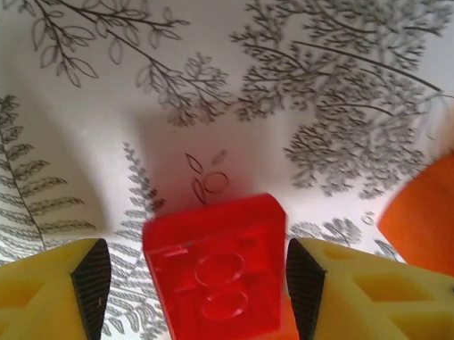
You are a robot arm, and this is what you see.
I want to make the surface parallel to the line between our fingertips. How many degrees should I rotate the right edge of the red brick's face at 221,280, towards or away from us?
turn it towards us by 11°
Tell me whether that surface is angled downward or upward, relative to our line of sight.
downward
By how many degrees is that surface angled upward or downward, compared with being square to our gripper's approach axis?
downward by 6°
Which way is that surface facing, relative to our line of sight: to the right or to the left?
to the right
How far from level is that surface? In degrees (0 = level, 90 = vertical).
0°
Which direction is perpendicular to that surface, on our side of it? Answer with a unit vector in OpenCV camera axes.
(0.26, 0.61, -0.75)
